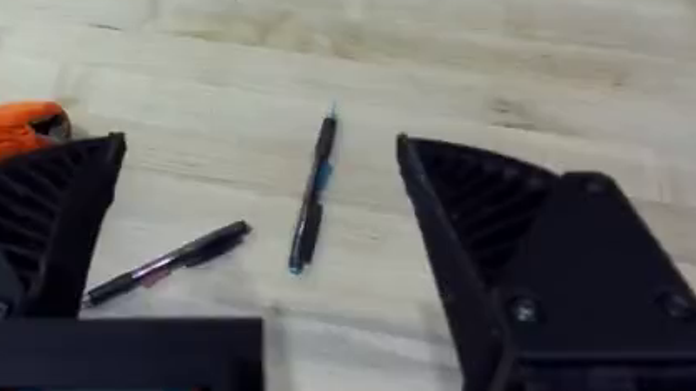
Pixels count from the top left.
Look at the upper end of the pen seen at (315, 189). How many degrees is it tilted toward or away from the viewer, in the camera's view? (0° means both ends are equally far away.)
Away by 20 degrees

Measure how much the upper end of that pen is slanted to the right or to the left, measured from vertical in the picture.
Right by 12 degrees

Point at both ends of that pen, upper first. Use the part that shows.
(332, 107) and (297, 274)

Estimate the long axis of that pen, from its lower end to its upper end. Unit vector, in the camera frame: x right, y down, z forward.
x=0.18, y=-0.92, z=0.34

